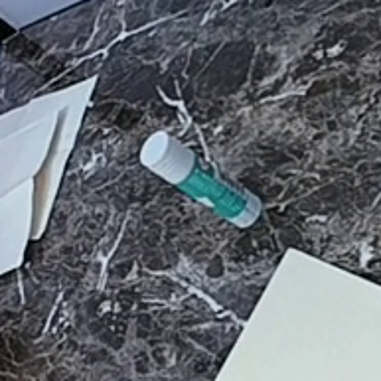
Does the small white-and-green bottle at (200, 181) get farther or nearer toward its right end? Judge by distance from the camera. farther
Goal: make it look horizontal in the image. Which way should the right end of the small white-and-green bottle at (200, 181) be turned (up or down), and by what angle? turn it up by 35 degrees
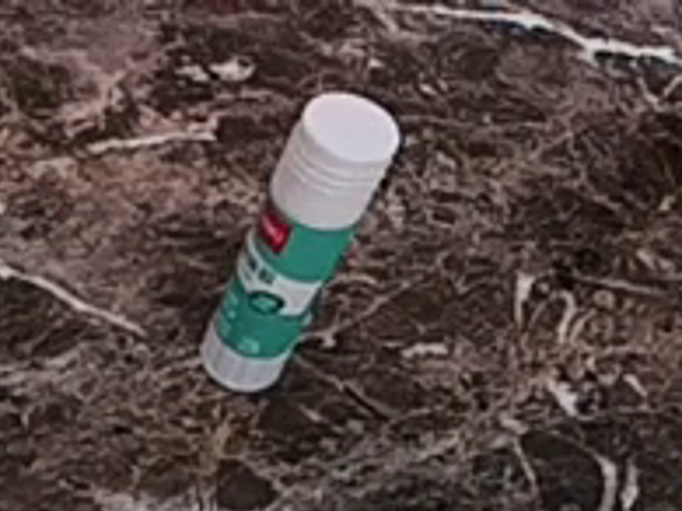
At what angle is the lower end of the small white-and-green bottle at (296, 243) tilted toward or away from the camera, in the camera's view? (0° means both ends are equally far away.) away from the camera by 42 degrees
